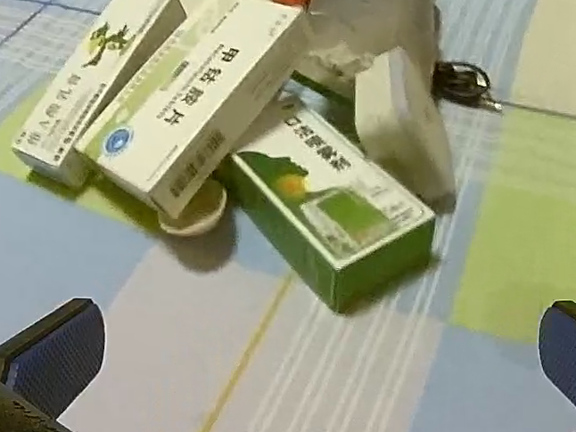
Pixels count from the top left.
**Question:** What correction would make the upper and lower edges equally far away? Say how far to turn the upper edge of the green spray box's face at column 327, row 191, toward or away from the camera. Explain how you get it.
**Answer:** Normal (right, down, forward): x=-0.03, y=-0.69, z=-0.72
Result: Turn it 46° toward the camera

